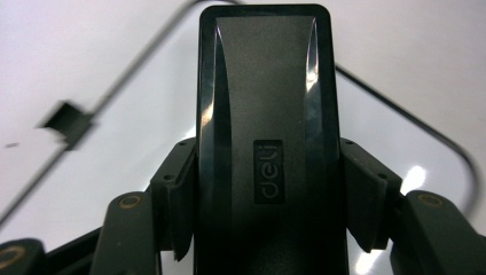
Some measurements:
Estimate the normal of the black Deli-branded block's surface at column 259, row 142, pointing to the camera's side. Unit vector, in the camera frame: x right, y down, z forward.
(-0.03, -0.15, -0.99)
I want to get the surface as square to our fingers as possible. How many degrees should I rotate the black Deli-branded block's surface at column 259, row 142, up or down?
turn it 26° down
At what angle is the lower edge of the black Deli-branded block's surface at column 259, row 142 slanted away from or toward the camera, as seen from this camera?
7° toward
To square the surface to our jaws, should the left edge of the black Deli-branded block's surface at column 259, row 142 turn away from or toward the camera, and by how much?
turn it 2° toward the camera
